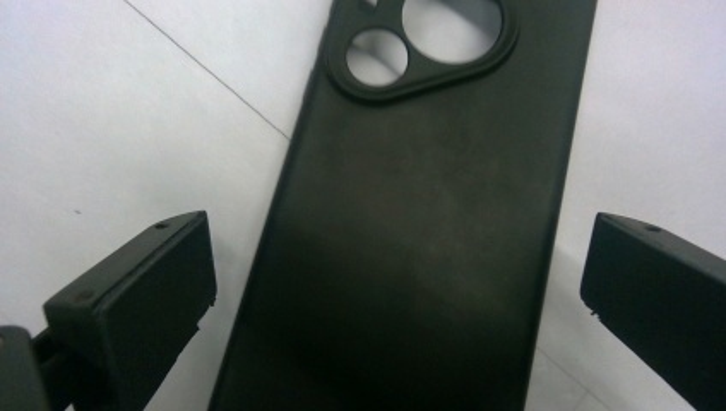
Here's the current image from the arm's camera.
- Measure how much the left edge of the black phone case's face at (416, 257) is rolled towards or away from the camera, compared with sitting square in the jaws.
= Away from the camera by 2°.
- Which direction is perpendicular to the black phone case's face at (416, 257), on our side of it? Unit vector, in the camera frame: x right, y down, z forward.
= (-0.02, -0.10, -1.00)
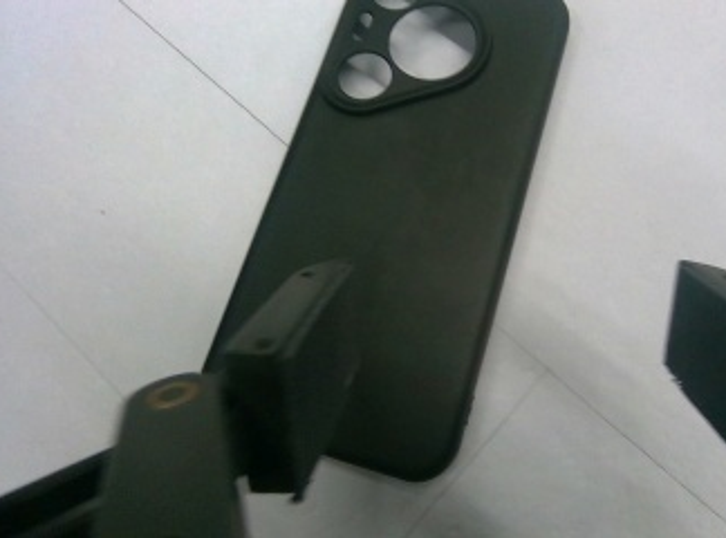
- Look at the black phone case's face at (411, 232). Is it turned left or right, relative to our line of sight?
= Left.
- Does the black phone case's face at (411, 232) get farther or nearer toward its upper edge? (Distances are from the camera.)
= Farther.
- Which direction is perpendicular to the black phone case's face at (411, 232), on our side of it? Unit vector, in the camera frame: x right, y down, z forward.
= (-0.23, -0.21, -0.95)
